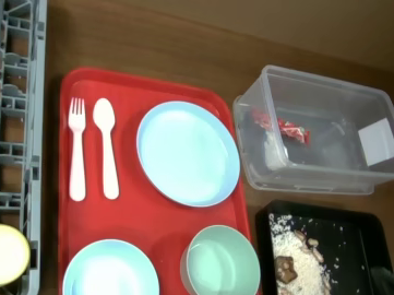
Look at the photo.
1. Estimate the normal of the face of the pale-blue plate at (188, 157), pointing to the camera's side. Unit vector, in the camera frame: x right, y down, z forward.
[0.47, -0.41, -0.78]
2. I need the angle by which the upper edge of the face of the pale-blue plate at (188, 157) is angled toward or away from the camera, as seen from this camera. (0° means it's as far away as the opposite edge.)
26 degrees away.
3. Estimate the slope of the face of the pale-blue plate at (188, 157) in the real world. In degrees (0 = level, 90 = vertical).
1 degree.
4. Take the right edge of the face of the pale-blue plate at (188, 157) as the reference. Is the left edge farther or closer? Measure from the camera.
Closer.
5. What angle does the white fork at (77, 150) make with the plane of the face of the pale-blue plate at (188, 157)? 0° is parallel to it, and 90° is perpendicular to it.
1 degree.
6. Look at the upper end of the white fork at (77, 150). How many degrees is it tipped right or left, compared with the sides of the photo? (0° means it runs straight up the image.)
1 degree left.
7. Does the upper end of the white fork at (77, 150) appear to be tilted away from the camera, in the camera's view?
Yes.
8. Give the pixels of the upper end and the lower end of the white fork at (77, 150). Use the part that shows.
(76, 97) and (78, 200)
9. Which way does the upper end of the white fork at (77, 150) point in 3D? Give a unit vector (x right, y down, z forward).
[-0.12, -0.90, 0.42]
